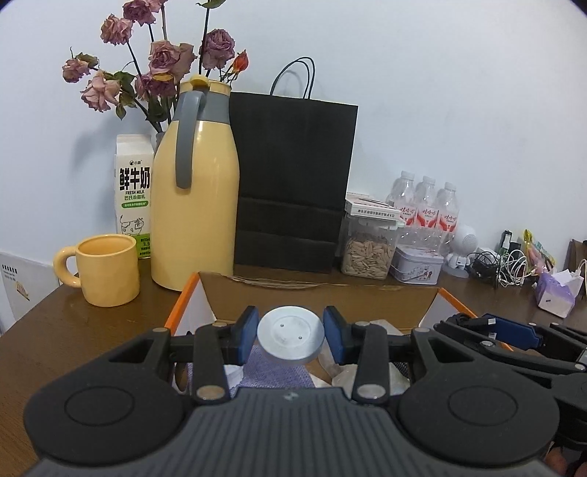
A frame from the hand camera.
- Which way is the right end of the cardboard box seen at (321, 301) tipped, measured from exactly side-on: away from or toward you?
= away
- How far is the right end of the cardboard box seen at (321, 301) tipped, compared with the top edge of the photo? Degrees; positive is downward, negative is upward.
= 3
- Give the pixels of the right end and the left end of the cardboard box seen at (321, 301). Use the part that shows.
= (475, 304) and (167, 286)
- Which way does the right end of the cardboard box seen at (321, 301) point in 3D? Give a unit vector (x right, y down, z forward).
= (0.98, 0.11, 0.14)
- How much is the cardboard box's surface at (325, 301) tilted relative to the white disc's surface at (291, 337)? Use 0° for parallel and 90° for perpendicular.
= 66°
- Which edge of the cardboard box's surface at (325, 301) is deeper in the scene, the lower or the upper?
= lower
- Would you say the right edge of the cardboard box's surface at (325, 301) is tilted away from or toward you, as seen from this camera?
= away
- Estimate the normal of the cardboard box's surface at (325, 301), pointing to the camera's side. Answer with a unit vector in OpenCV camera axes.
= (0.11, 0.29, -0.95)
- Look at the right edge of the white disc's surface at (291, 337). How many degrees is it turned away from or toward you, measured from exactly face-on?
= 0°
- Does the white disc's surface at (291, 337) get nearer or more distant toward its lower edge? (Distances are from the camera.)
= nearer
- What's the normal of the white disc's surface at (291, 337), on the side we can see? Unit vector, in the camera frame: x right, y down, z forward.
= (0.01, -0.75, -0.66)
